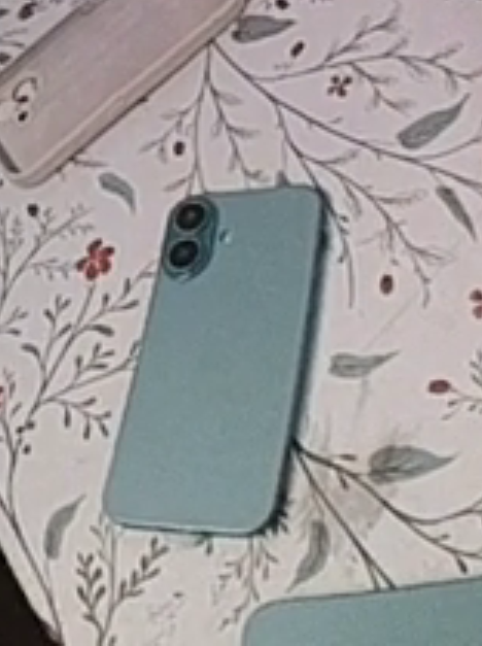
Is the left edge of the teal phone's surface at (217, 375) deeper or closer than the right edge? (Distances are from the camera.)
Deeper

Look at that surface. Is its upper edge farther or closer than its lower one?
Farther

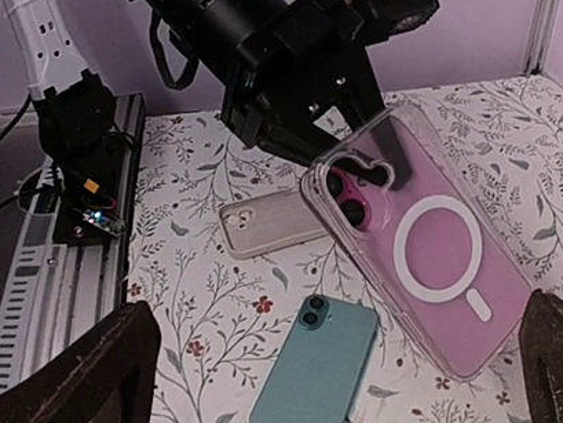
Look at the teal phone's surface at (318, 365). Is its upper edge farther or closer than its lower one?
Farther

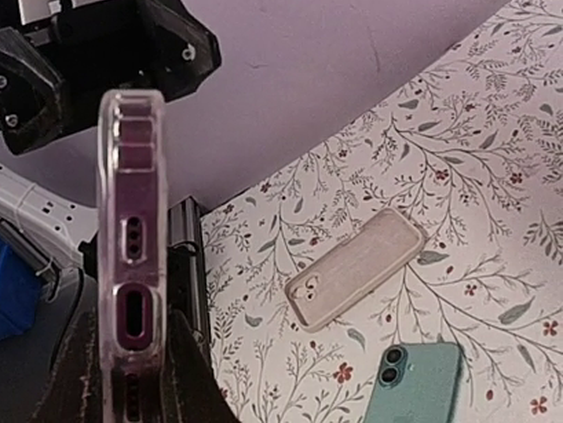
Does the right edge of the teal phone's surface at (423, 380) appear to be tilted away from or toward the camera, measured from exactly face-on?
Toward

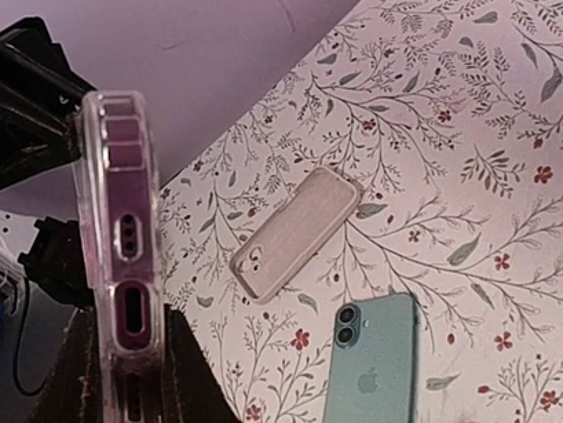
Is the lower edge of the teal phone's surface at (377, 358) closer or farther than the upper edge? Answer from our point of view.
Closer

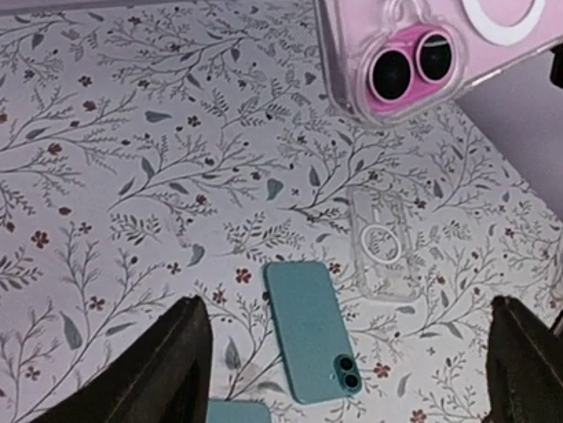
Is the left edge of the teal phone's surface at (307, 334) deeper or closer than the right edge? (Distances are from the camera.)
Closer

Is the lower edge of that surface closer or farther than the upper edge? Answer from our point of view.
Closer

